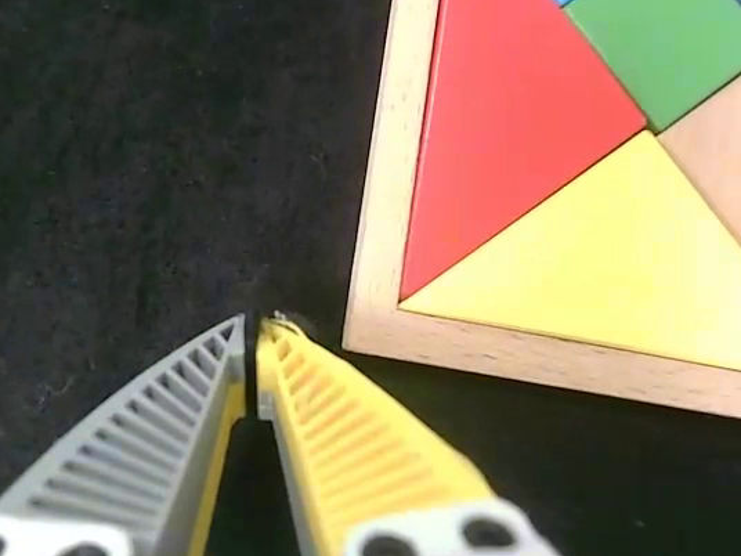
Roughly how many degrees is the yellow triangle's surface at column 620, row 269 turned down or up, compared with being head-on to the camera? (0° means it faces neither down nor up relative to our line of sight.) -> 4° up
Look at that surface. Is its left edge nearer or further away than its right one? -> nearer
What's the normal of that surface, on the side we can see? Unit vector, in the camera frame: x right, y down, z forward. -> [0.13, -0.04, -0.99]
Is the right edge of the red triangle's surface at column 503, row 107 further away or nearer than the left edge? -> further away
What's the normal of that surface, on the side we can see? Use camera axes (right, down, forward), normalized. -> [0.14, -0.05, -0.99]
